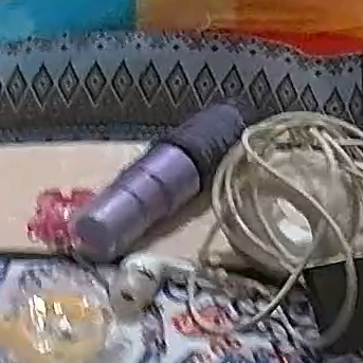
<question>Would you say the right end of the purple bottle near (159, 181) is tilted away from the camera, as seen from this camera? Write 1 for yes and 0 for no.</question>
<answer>1</answer>
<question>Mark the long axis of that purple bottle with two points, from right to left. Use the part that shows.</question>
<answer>(242, 108) and (79, 259)</answer>
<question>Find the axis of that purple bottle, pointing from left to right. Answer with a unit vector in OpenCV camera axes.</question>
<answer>[0.59, -0.59, 0.56]</answer>
